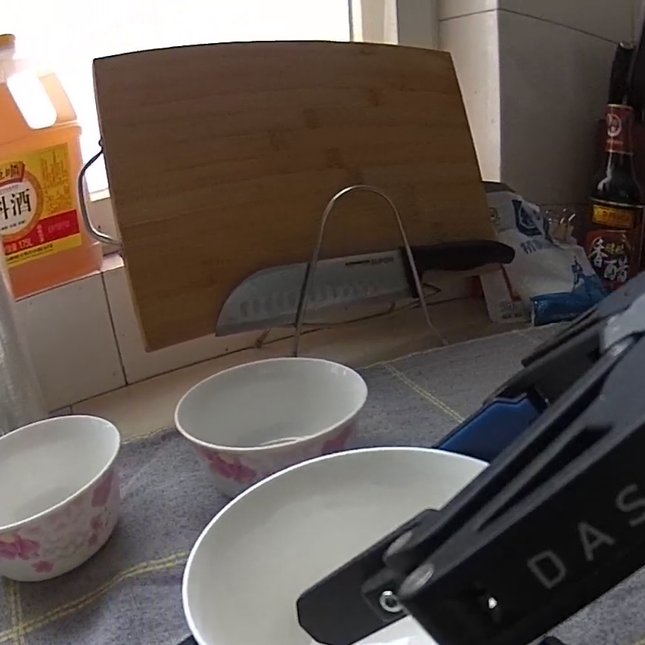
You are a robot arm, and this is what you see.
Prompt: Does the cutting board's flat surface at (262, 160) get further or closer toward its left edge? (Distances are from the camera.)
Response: Closer

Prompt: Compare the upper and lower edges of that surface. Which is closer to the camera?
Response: Lower

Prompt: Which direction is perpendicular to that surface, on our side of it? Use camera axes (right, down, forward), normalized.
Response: x=0.44, y=-0.07, z=-0.89

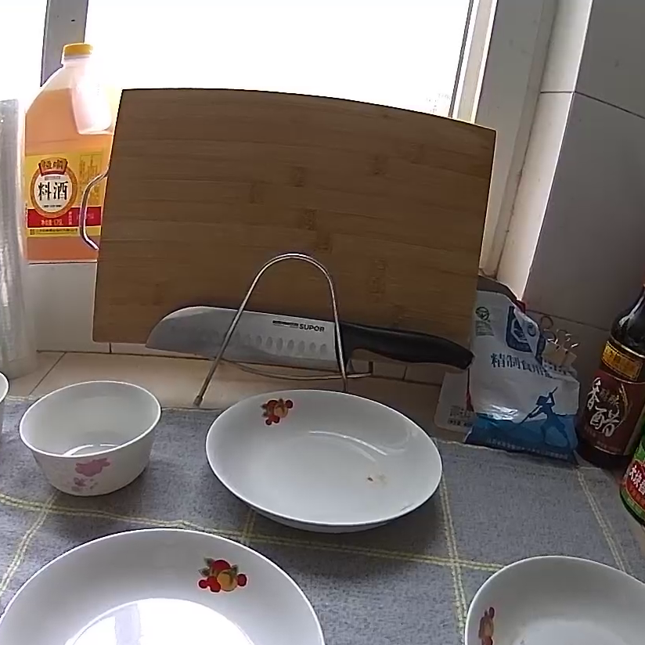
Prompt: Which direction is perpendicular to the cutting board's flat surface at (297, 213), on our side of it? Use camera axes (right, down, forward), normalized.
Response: x=0.08, y=0.06, z=-1.00

